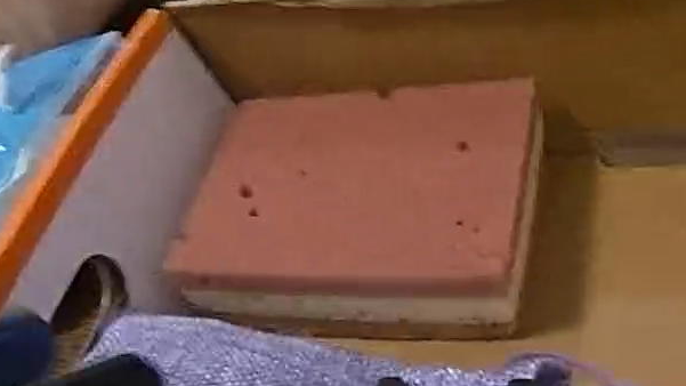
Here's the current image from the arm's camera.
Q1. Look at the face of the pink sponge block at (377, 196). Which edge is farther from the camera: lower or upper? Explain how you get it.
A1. Normal (right, down, forward): (-0.35, -0.63, -0.70)
Result: The upper edge

